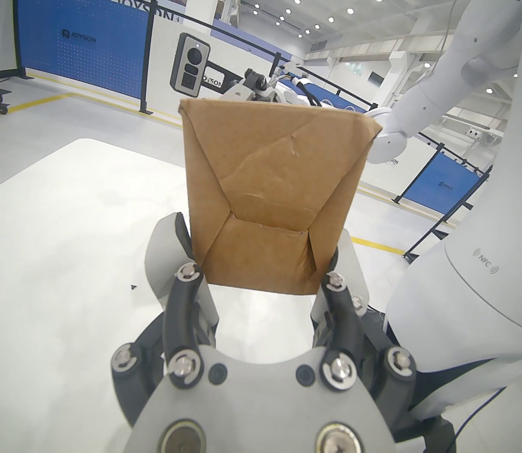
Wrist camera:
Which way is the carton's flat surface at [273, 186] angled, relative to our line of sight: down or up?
Down.
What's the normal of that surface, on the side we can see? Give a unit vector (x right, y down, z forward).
(-0.06, 0.42, -0.91)
